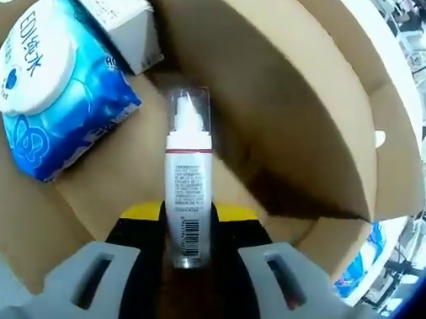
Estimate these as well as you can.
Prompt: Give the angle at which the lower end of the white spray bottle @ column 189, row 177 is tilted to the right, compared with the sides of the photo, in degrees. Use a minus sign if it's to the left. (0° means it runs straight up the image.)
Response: -1

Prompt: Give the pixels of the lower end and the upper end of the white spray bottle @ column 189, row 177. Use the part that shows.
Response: column 187, row 269 and column 190, row 85

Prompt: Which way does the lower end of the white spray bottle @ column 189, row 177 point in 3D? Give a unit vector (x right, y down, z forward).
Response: x=0.00, y=1.00, z=-0.03

